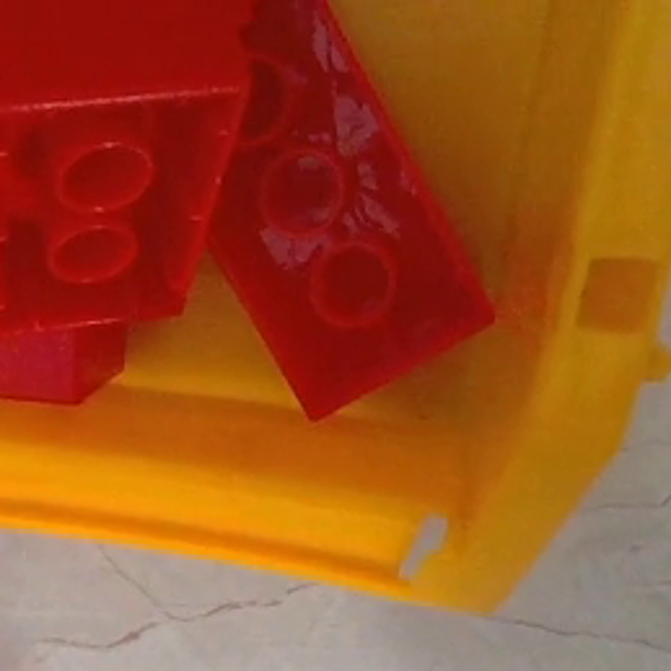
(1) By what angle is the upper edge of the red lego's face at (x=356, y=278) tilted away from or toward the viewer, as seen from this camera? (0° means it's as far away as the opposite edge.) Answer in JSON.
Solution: {"direction": "toward", "degrees": 11}
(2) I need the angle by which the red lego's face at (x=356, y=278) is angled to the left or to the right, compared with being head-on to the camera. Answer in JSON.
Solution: {"direction": "right", "degrees": 3}
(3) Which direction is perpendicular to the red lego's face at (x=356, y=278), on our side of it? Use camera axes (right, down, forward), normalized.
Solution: [0.04, 0.24, -0.97]
